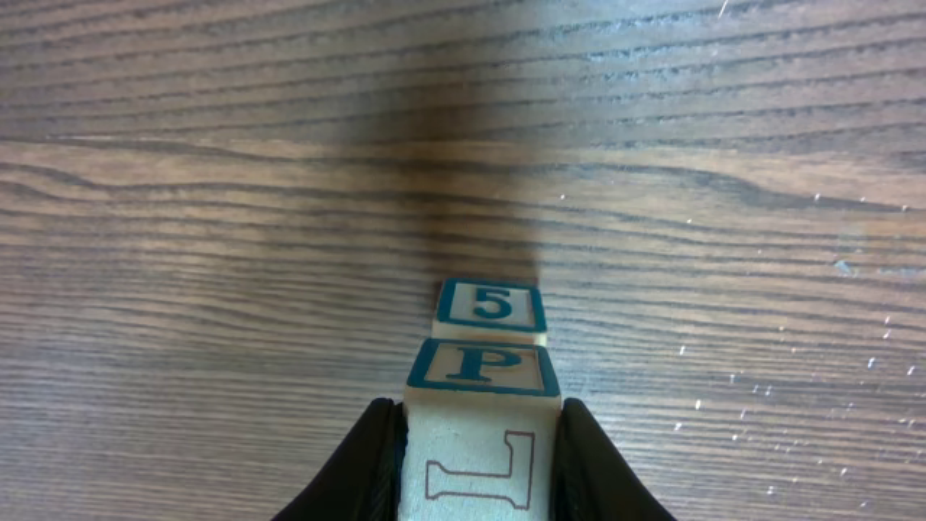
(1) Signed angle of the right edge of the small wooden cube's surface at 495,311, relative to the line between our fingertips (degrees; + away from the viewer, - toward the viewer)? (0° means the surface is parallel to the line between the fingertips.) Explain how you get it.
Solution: Normal (right, down, forward): (0.10, -0.93, -0.36)
Line between the fingertips: (1.00, 0.01, 0.00)
Result: 5
